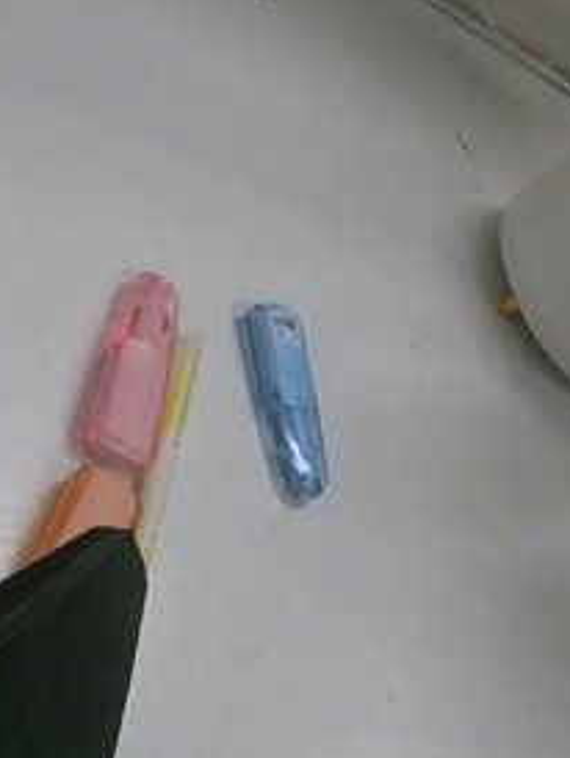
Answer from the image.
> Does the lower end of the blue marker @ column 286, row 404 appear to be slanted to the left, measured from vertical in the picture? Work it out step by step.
Ends: lower column 306, row 506; upper column 266, row 300
Result: nope
